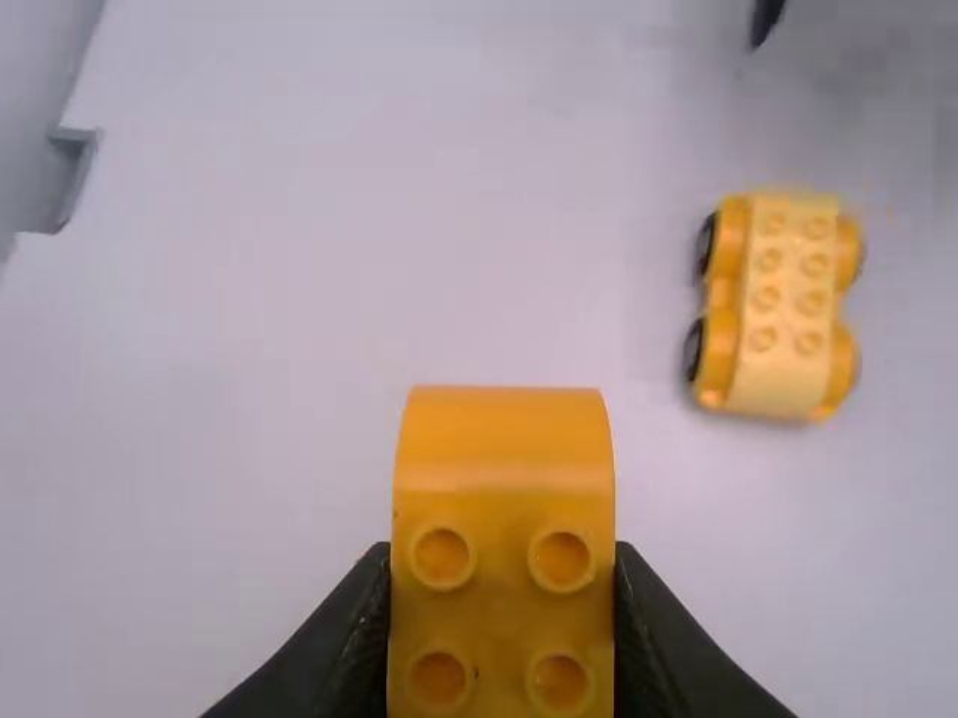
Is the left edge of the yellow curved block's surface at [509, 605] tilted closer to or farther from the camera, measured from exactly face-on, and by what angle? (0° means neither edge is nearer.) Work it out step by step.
Normal (right, down, forward): (-0.04, -0.16, -0.99)
Result: 0 degrees

